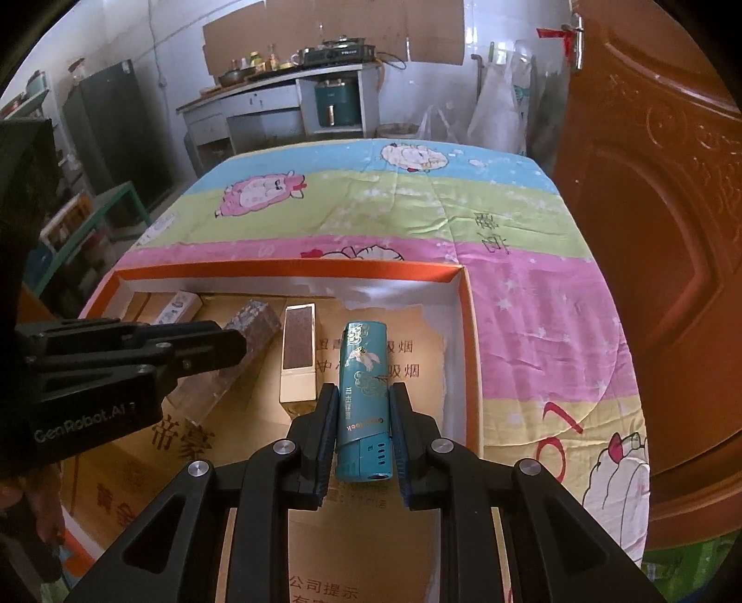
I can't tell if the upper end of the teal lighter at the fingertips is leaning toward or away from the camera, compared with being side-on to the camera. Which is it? away from the camera
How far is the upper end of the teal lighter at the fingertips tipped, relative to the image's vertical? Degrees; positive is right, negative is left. 2
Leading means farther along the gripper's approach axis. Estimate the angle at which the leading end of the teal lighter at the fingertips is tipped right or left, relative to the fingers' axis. 2° right
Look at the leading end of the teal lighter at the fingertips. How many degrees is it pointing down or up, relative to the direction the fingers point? 37° up
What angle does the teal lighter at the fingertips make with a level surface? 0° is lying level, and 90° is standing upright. 2°
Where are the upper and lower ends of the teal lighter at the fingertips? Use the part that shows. 366,321 and 360,482
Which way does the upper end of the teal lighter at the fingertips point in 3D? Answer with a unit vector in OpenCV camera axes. (0.02, -0.74, 0.67)
